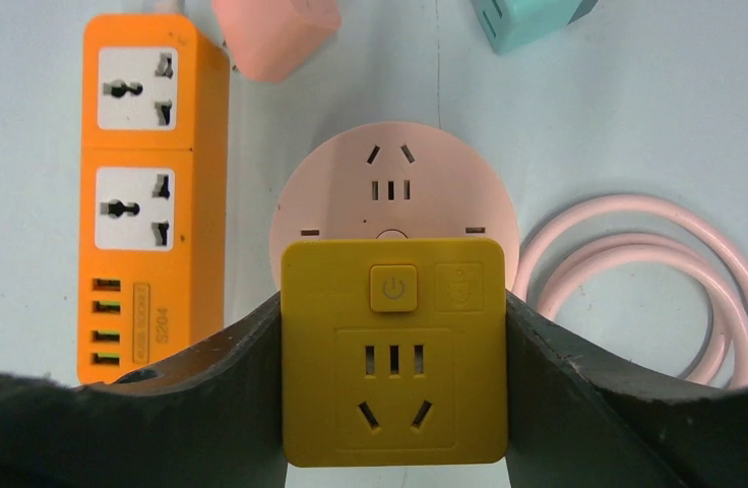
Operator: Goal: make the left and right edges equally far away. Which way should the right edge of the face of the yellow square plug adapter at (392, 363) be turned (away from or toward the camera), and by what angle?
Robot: 0 degrees.
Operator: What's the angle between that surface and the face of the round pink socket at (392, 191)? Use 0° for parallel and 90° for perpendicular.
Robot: 5 degrees.
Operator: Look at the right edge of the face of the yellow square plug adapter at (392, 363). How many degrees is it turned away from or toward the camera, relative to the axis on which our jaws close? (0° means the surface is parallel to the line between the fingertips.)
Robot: 0 degrees.
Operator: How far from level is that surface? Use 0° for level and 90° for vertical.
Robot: 7 degrees.
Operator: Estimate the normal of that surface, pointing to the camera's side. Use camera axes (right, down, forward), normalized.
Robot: (-0.05, -0.09, -0.99)
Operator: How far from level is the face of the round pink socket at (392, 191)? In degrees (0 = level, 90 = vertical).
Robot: 4 degrees.
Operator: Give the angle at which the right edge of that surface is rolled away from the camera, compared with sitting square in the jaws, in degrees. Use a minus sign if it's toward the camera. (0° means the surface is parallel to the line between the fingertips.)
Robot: -4
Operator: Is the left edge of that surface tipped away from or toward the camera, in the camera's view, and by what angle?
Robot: Away by 4 degrees.
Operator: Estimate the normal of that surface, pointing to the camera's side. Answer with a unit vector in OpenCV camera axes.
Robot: (-0.12, -0.05, -0.99)
